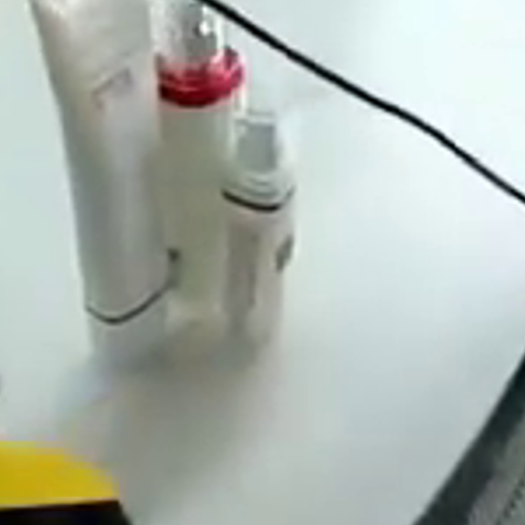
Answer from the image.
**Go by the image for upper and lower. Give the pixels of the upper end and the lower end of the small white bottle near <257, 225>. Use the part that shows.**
<261, 106> and <245, 344>

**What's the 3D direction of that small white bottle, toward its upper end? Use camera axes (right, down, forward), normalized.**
x=0.06, y=-0.79, z=-0.62

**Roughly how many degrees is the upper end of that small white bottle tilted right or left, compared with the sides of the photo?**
4° right.

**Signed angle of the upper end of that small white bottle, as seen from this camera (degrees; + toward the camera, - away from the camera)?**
36

